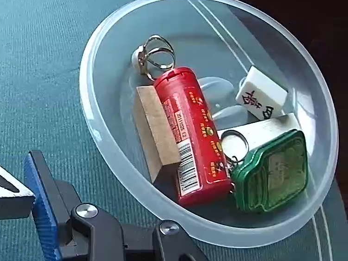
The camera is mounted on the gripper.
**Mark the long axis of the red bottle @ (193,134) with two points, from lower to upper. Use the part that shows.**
(205,202) and (173,67)

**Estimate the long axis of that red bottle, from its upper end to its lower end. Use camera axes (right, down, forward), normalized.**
x=0.22, y=0.86, z=-0.46

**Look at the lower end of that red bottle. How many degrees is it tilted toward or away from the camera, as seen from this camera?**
toward by 27 degrees

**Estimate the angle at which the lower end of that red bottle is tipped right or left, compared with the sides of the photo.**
right by 13 degrees

